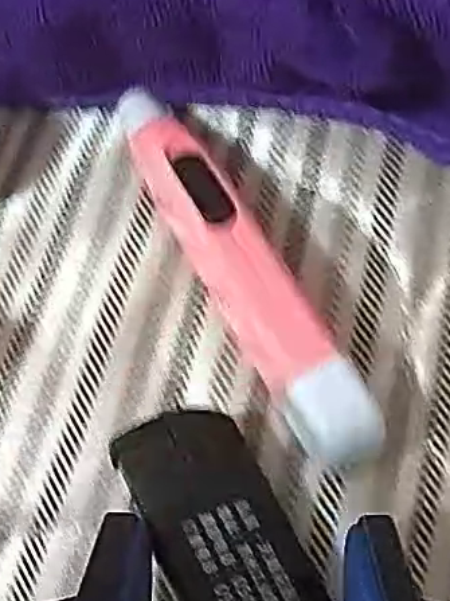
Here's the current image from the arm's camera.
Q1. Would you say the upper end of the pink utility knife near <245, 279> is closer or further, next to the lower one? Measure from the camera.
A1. further

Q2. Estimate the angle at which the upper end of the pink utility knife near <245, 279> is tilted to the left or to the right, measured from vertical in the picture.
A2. 32° to the left

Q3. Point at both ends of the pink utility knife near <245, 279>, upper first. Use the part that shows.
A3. <128, 95> and <361, 463>

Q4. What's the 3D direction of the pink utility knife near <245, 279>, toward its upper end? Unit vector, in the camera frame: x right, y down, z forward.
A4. [-0.45, -0.74, 0.49]

